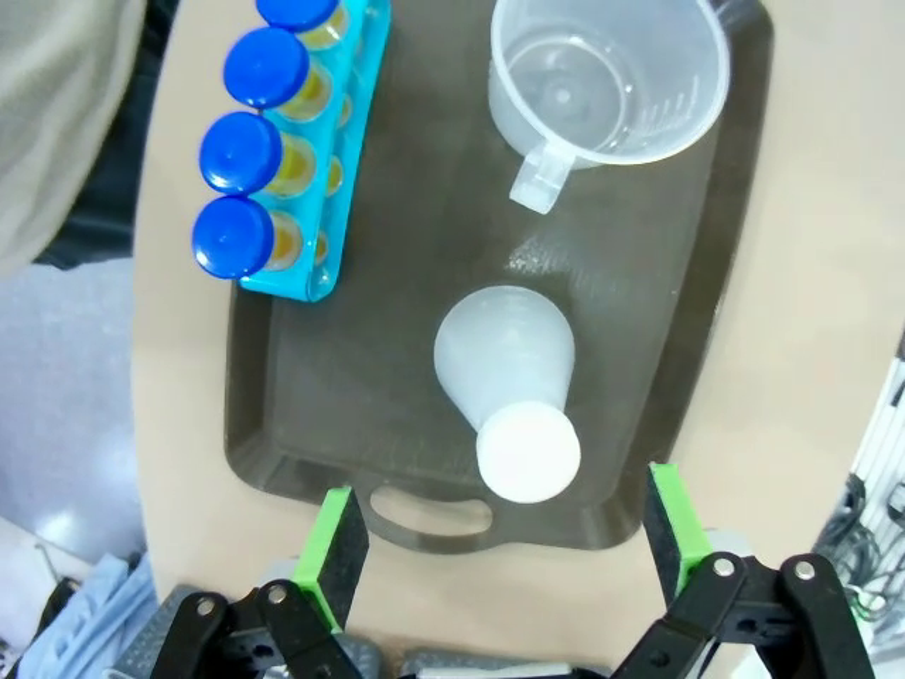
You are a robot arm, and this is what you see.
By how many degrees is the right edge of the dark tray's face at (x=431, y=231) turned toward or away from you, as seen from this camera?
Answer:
4 deg toward.
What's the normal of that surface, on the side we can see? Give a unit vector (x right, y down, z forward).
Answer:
x=-0.03, y=0.27, z=-0.96
